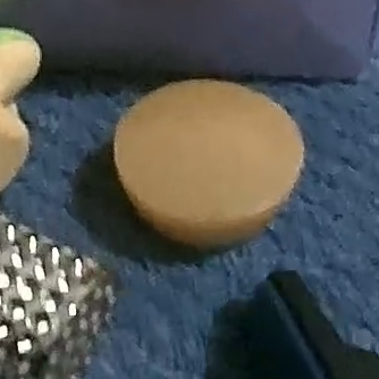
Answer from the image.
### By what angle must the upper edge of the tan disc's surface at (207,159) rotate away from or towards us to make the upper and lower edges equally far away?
turn it towards us by 41°

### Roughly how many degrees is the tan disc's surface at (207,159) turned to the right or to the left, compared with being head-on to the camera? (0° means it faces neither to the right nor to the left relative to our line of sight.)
to the right by 2°

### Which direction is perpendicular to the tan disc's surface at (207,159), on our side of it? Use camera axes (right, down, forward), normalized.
x=0.02, y=-0.62, z=-0.79

